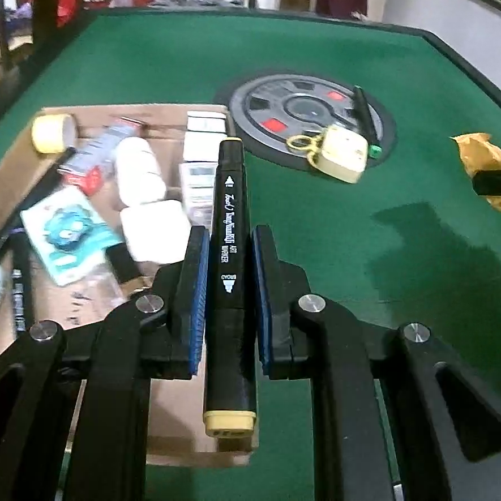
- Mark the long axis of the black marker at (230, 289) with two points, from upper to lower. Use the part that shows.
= (230, 138) and (229, 437)
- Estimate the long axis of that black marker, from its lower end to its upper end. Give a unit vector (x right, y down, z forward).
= (-0.04, -0.76, 0.65)
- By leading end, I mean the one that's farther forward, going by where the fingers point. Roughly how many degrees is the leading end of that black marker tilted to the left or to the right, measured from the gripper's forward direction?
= Right by 1 degree
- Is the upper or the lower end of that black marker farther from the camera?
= Upper
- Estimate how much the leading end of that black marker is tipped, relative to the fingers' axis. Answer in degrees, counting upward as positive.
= 18
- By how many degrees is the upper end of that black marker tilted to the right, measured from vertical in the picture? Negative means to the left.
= 0
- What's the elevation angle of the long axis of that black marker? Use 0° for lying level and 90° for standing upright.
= 6 degrees
